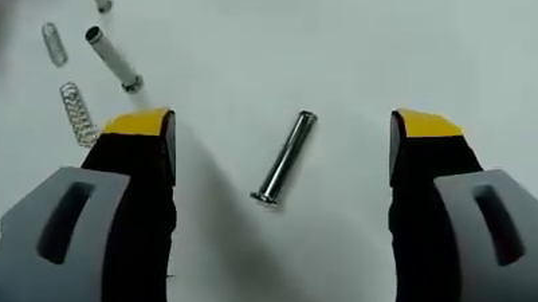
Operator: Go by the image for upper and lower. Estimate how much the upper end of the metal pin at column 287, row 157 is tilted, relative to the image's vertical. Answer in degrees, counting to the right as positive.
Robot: 27
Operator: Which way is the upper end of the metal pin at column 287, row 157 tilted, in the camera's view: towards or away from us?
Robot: Away
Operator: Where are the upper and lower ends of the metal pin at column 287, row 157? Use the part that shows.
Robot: column 309, row 111 and column 263, row 202
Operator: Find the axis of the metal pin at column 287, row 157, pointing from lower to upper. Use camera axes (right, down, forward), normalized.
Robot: [0.45, -0.87, 0.21]
